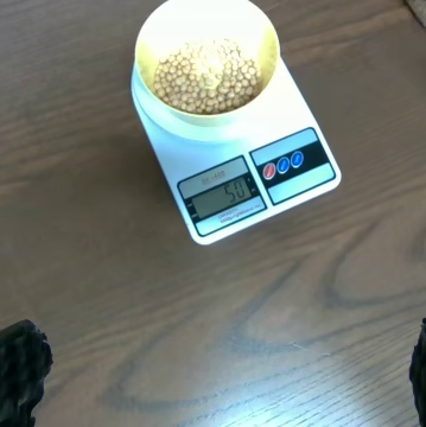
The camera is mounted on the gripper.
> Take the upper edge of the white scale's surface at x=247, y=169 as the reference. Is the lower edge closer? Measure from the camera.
yes
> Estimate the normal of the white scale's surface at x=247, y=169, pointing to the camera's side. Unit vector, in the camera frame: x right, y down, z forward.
x=0.01, y=-0.15, z=-0.99
